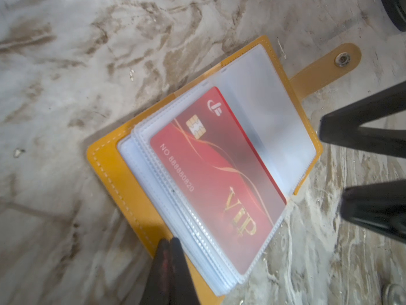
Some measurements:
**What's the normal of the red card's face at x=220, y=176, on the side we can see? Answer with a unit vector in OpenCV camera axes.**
x=0.56, y=-0.12, z=-0.82

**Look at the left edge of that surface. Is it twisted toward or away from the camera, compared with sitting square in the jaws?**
toward the camera

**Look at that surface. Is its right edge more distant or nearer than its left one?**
more distant

